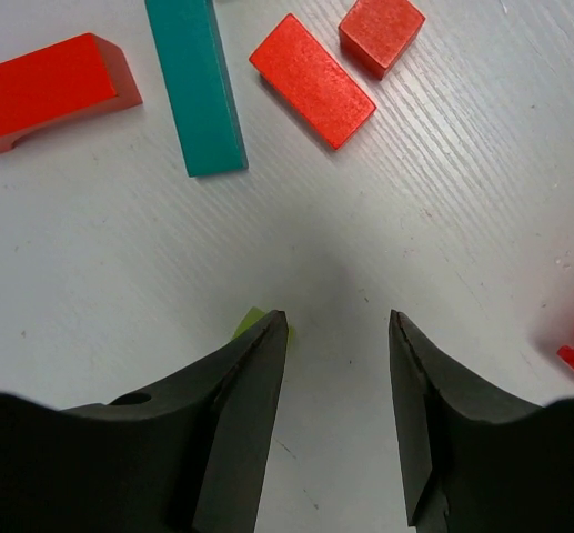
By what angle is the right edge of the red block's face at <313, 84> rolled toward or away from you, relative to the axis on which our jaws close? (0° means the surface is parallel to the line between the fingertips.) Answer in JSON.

{"direction": "none", "degrees": 0}

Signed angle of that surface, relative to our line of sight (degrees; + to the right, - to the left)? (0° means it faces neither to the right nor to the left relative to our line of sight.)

-6

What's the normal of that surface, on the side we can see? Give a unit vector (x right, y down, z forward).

x=-0.16, y=0.24, z=-0.96

